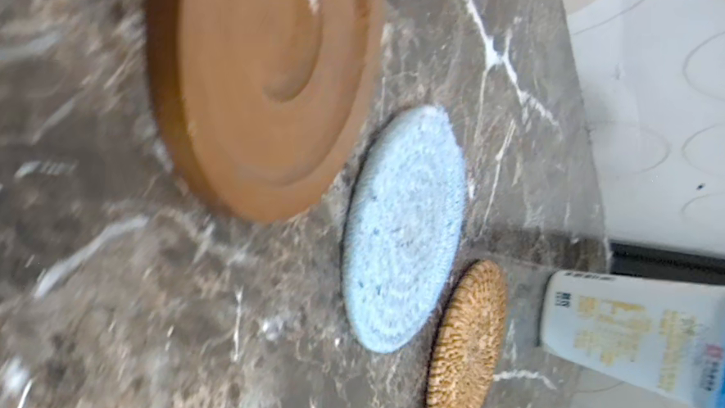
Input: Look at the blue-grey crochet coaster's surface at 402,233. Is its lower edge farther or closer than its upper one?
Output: Farther
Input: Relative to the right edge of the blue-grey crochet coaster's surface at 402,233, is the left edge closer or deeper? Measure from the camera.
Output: Closer
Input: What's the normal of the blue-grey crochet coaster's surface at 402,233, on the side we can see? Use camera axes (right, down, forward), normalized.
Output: x=0.92, y=0.14, z=-0.38
